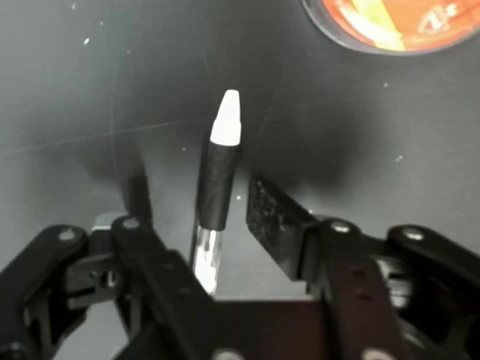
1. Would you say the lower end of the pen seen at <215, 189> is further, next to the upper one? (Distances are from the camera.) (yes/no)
Yes.
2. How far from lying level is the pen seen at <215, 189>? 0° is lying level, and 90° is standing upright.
1 degree.
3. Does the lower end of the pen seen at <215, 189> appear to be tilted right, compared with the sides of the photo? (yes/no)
No.
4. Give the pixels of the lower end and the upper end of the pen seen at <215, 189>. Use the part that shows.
<198, 291> and <232, 89>
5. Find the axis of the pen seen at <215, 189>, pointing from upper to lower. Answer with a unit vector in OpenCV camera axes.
[-0.17, 0.93, 0.34]
